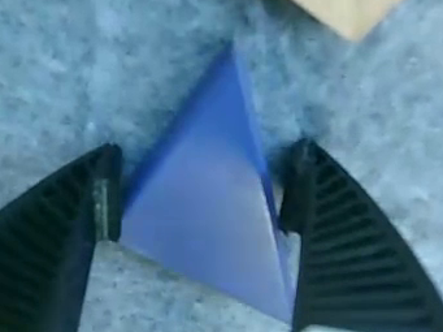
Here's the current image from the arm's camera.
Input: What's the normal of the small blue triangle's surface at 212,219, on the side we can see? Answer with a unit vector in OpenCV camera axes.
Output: x=0.01, y=0.52, z=-0.85
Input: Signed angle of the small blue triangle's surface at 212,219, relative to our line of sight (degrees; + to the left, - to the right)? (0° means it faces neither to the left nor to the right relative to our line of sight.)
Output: 0
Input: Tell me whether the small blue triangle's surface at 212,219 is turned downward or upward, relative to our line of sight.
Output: down
